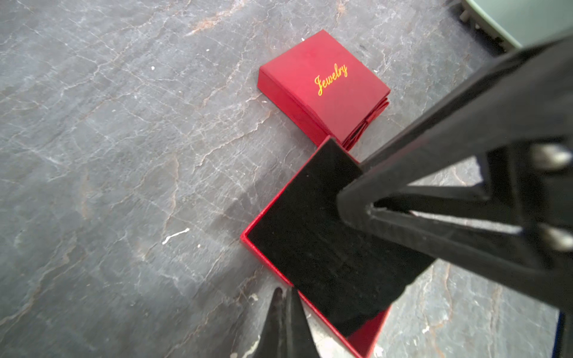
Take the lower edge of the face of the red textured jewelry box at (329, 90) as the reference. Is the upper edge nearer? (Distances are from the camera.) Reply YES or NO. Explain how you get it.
Normal (right, down, forward): [0.23, -0.36, -0.90]
Result: NO
